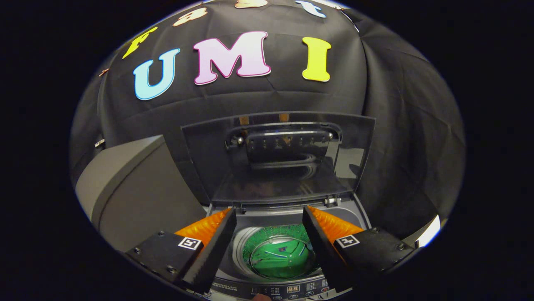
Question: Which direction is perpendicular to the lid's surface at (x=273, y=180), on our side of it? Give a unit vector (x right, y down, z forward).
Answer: (0.01, 0.45, -0.89)

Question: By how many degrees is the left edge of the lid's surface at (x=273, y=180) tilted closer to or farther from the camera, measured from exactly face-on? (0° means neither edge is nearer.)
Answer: closer by 3 degrees

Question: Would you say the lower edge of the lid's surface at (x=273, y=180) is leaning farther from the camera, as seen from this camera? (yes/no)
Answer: yes

